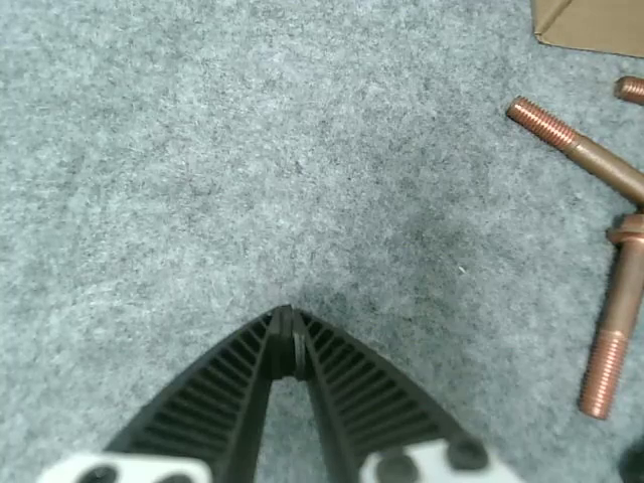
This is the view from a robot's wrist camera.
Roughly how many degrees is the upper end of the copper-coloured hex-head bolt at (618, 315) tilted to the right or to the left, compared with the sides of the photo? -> To the right by 13°.
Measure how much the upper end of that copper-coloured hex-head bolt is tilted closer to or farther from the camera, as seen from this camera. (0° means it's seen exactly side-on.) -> Farther from the camera by 16°.
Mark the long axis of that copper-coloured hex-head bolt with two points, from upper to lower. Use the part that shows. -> (640, 213) and (595, 417)
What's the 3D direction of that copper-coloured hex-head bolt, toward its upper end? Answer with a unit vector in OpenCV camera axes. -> [0.36, -0.90, 0.24]
